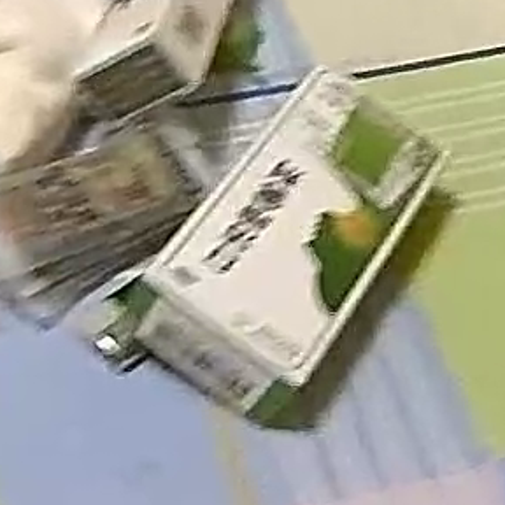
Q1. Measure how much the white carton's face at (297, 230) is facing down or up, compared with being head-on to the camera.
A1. up by 33°

